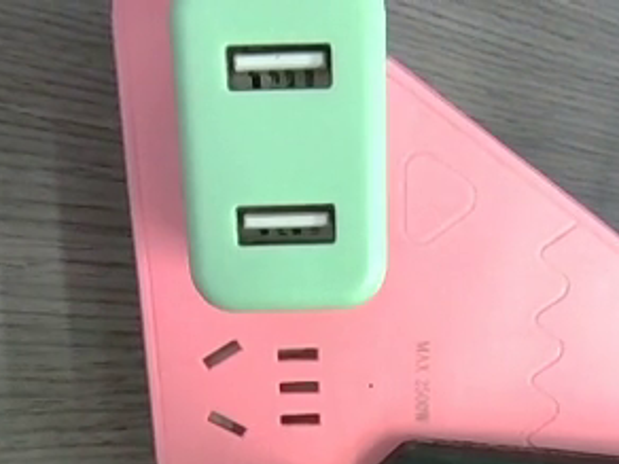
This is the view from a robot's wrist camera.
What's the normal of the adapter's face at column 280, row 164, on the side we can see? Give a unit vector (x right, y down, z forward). x=0.03, y=0.12, z=-0.99
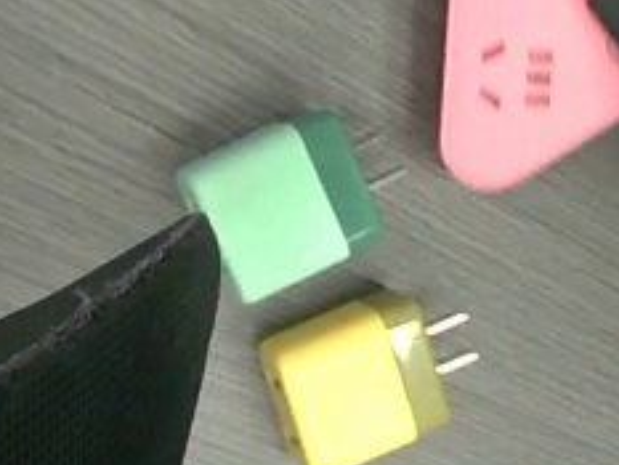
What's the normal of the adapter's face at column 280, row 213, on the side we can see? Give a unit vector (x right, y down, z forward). x=0.25, y=0.13, z=-0.96
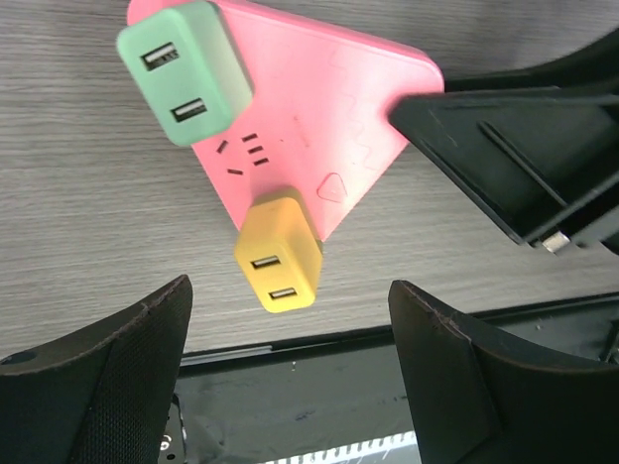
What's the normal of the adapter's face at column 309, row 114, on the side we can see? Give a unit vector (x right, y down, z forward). x=-0.02, y=0.52, z=-0.86
